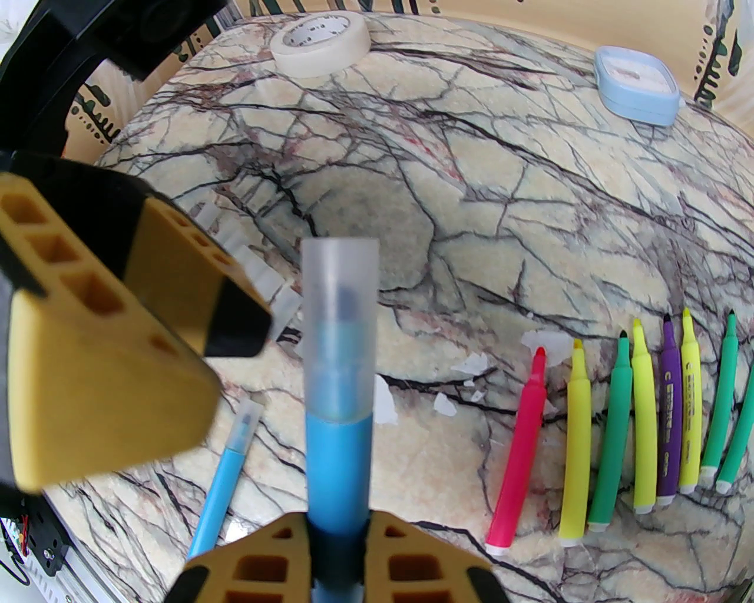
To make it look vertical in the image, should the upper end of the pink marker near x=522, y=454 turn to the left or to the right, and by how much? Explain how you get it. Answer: Ends: upper x=541, y=347; lower x=493, y=556
Result: Turn it 13 degrees to the left
